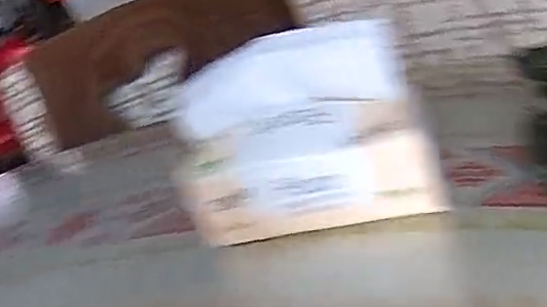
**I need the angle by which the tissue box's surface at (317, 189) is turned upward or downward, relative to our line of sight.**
25° downward

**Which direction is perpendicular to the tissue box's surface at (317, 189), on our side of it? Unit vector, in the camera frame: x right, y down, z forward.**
x=-0.15, y=0.38, z=-0.91

